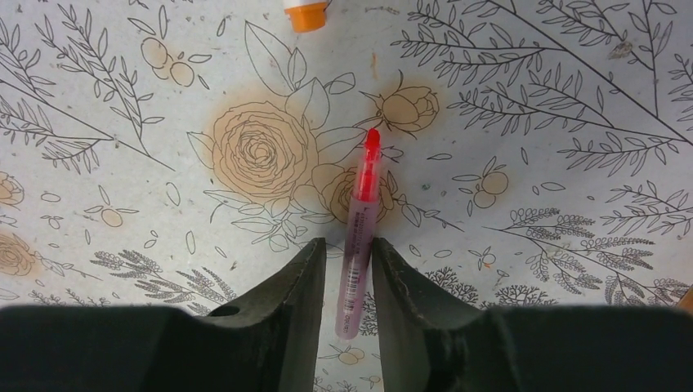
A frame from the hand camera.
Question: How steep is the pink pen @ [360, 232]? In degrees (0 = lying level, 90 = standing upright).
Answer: 2°

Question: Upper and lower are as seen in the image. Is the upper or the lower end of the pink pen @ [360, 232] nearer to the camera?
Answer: Upper

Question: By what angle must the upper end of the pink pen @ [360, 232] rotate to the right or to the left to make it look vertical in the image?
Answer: Turn it 8° left

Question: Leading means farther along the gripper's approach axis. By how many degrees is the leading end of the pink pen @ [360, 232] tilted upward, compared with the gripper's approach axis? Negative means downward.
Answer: 68

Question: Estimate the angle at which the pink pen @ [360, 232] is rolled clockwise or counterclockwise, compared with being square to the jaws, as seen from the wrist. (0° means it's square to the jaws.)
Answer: 7° CW

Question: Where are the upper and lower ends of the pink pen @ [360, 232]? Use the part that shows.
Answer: [374, 129] and [345, 339]

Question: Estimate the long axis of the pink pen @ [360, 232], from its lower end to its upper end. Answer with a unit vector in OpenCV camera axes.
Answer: [0.10, -0.88, -0.46]

